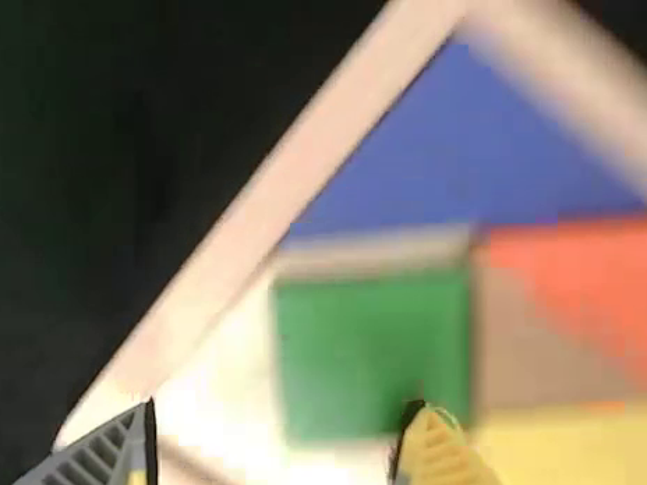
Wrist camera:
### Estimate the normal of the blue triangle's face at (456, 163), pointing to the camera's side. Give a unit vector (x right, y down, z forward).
[0.14, 0.29, -0.95]

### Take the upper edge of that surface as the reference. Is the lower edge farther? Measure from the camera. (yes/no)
Yes

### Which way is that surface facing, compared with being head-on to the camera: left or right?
Right

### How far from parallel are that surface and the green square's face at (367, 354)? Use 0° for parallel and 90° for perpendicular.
3°

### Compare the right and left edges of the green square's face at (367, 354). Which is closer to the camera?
The left edge

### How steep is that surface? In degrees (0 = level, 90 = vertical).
1°

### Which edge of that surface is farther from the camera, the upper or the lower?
The lower edge

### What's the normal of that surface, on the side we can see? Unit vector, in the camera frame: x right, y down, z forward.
[0.16, 0.24, -0.96]

